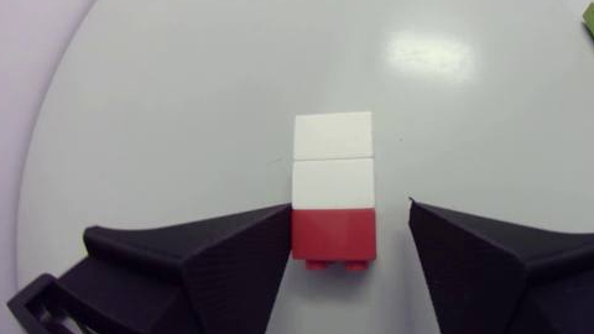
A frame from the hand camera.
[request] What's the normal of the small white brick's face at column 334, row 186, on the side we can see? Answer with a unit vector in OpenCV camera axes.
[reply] [-0.25, -0.22, -0.94]
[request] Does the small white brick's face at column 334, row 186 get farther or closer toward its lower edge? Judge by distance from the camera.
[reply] Closer.
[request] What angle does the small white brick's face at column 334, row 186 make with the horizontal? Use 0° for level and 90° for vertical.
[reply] 3°.
